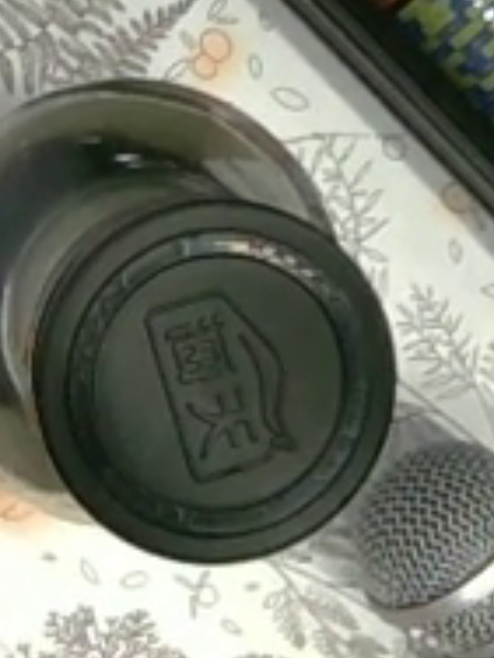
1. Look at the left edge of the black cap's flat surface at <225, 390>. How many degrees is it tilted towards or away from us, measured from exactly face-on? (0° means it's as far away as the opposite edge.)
12 deg towards.
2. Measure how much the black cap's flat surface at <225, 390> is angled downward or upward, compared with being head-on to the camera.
18 deg down.
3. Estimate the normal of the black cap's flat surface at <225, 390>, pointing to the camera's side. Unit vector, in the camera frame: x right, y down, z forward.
[0.21, 0.27, -0.94]
